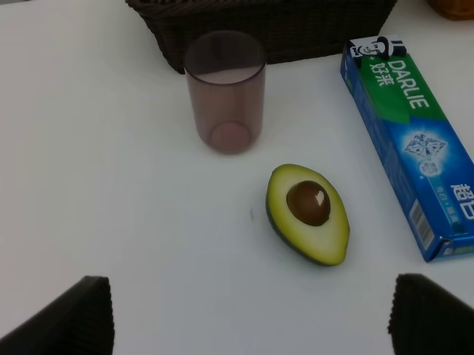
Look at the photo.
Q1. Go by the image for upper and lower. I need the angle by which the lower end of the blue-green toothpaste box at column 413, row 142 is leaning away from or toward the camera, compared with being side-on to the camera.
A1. 33 deg toward

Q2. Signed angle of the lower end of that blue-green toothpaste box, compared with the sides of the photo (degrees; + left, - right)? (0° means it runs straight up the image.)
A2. -24

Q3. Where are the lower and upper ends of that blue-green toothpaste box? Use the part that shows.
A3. column 464, row 256 and column 364, row 33

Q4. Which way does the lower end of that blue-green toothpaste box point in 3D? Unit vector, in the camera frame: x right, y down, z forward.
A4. x=0.14, y=0.83, z=-0.55

